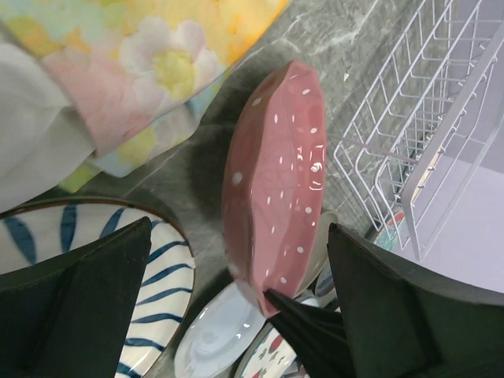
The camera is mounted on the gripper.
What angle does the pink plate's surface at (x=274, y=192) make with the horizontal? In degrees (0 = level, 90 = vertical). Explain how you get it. Normal (right, down, forward): [0.91, 0.13, -0.38]
Up: [0.70, 0.40, -0.59]
Result: 23°
